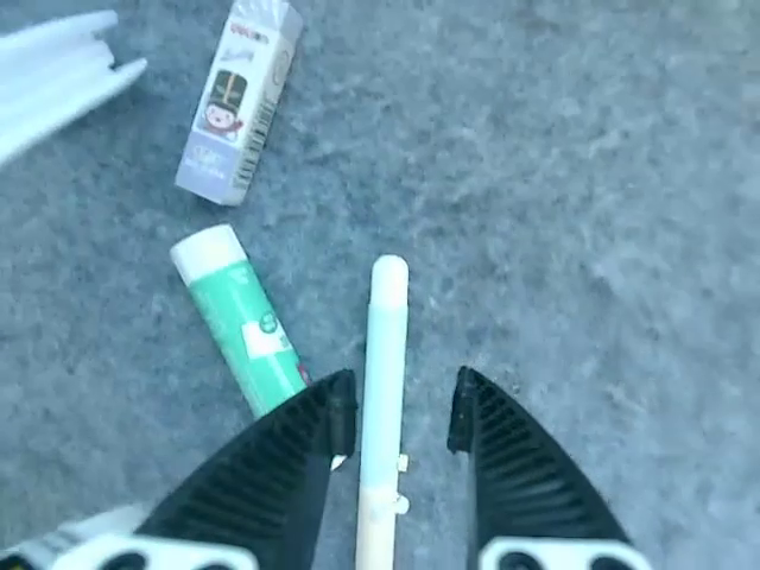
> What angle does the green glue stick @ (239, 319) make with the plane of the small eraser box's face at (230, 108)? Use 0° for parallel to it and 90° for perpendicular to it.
0°.
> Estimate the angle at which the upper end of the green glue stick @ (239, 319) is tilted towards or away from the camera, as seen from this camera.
Away by 4°.
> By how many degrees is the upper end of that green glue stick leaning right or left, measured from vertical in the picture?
Left by 28°.
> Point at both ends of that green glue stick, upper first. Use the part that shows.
(193, 234) and (284, 402)
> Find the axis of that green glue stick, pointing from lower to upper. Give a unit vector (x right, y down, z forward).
[-0.47, -0.88, 0.00]
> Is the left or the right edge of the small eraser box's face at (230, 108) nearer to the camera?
Right.
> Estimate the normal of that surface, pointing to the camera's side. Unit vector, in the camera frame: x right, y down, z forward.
[-0.08, 0.05, -1.00]
